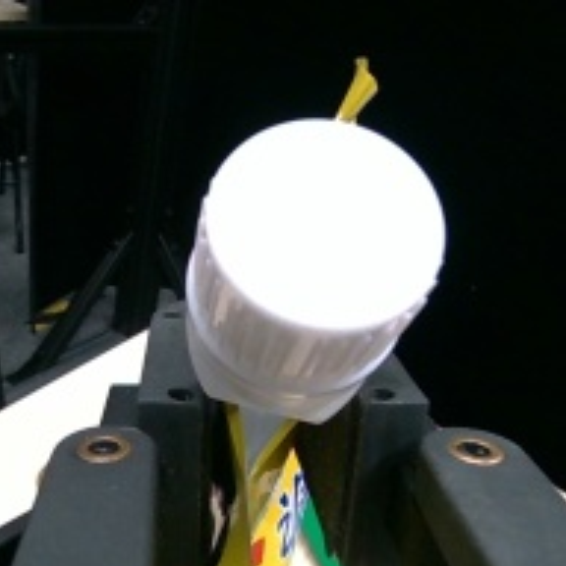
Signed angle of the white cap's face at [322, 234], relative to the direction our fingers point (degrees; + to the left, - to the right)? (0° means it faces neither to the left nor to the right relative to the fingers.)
1
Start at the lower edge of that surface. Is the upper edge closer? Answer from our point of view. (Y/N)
N
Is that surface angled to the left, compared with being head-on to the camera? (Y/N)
N
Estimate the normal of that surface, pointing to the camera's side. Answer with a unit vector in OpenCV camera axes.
x=0.09, y=-0.33, z=-0.94
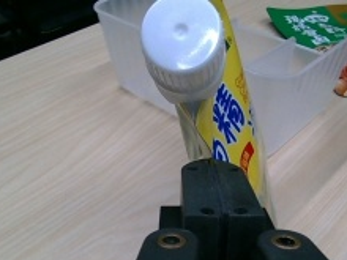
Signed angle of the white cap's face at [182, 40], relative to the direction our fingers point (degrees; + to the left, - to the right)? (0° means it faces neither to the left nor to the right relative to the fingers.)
2
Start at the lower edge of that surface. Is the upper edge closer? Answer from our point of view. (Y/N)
N
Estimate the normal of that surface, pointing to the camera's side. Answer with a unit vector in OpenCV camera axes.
x=-0.08, y=-0.23, z=-0.97
